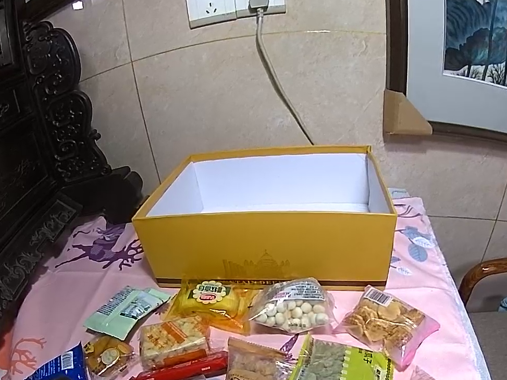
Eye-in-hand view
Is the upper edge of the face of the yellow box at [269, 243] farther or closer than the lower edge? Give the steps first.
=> Normal (right, down, forward): (-0.19, 0.47, -0.86)
Result: Closer.
